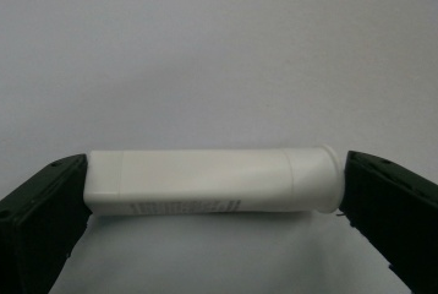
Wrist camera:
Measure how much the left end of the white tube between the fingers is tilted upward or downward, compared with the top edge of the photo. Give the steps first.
Ends: left (85, 183); right (343, 181)
Result: 0°
